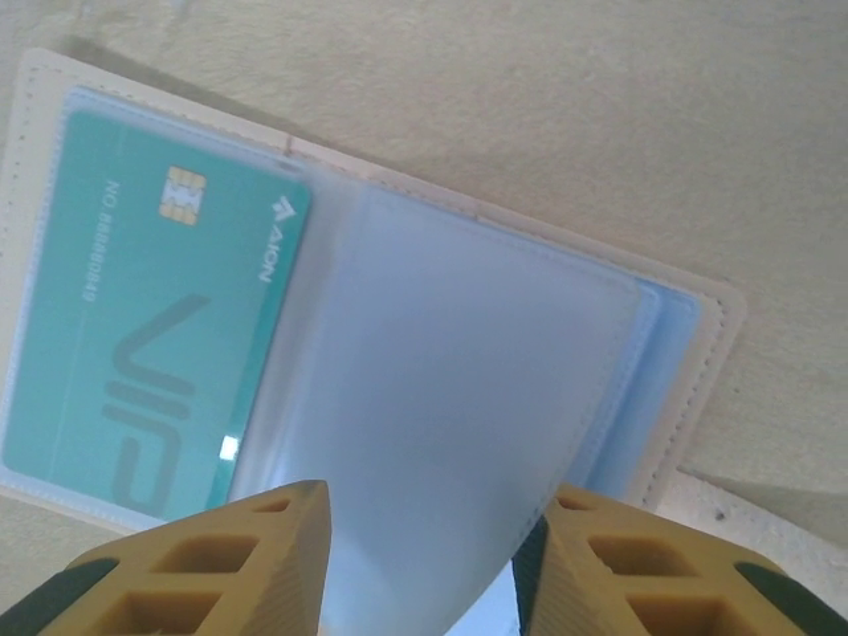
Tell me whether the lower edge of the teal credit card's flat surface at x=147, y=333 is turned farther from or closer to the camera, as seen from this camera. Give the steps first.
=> Normal (right, down, forward): [-0.09, 0.13, -0.99]
Result: farther
